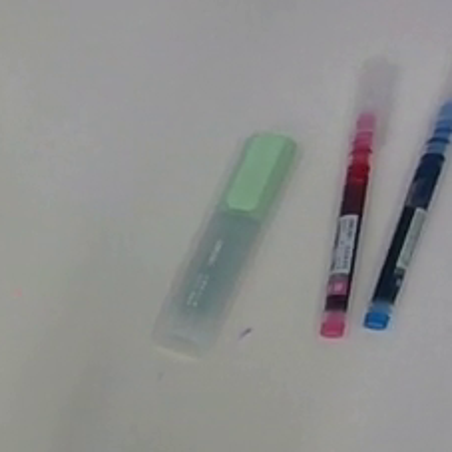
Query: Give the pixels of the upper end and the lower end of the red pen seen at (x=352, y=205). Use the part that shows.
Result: (x=380, y=59) and (x=328, y=337)
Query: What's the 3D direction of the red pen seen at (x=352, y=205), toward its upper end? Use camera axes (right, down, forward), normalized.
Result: (0.11, -0.86, 0.49)
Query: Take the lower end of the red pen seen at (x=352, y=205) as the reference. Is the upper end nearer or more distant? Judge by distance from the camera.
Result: More distant
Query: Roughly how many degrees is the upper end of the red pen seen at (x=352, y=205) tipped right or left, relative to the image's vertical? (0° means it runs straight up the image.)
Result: Right by 11°
